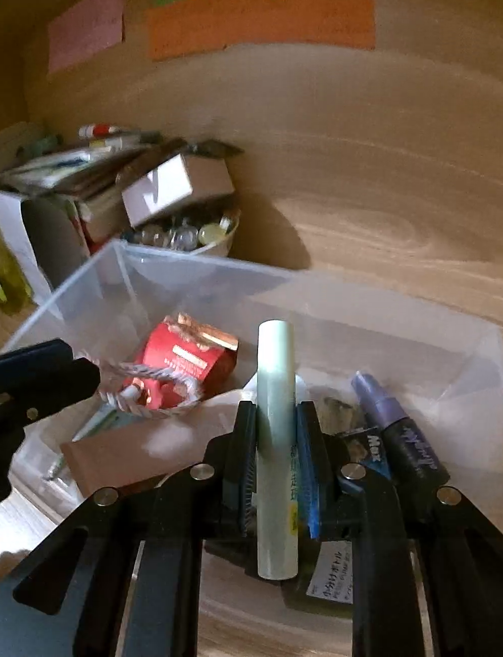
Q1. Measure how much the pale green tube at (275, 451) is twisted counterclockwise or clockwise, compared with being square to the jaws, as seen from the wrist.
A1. counterclockwise by 1°

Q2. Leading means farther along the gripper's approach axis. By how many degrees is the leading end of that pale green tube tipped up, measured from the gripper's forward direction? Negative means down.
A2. 48

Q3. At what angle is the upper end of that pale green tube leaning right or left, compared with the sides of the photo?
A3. left by 1°

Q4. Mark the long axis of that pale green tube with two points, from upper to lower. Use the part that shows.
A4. (273, 320) and (277, 579)

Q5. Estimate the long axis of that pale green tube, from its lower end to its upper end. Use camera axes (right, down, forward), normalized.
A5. [0.02, -0.88, 0.48]

